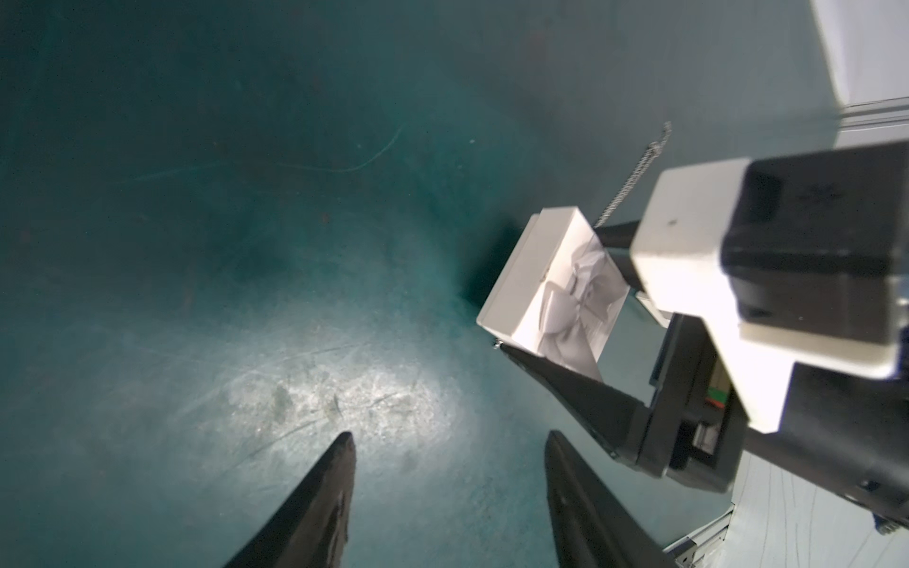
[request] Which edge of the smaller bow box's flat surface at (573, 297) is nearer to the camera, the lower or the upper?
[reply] upper
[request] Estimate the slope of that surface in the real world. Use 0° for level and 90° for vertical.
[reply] 7 degrees
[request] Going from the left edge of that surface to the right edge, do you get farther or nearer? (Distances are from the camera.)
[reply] farther
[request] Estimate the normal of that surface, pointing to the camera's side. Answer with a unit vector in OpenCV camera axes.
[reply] (0.44, 0.16, -0.89)
